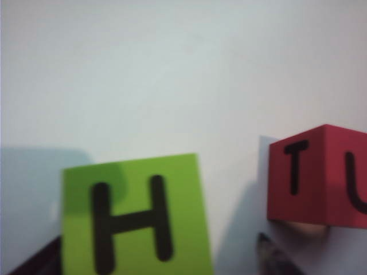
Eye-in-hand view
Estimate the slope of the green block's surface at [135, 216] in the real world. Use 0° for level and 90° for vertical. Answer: 3°.
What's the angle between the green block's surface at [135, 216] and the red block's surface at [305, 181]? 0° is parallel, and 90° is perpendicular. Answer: 87°.
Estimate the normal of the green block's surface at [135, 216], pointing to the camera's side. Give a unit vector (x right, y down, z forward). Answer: (0.22, -0.27, -0.94)
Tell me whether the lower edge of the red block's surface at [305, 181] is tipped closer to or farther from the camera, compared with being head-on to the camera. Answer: Closer to the camera.
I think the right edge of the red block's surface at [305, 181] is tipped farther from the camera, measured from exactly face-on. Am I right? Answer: No.
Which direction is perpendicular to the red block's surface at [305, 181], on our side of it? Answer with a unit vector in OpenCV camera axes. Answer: (-0.95, -0.20, -0.23)
